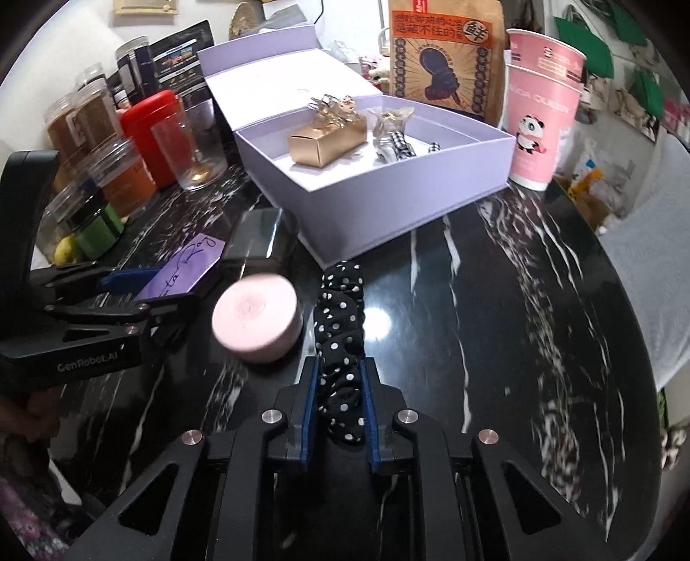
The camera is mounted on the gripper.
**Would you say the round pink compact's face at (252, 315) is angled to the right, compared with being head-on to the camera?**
no

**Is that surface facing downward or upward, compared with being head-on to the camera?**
up

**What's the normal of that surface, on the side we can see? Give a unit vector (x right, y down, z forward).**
[-0.10, -0.63, -0.77]

